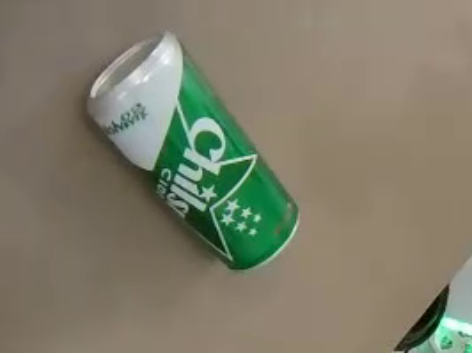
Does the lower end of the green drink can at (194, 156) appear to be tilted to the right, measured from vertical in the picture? yep
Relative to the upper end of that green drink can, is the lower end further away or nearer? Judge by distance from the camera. further away
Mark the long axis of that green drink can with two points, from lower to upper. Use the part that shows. (274, 255) and (118, 57)
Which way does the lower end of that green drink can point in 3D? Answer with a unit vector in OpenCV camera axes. (0.55, 0.69, 0.47)
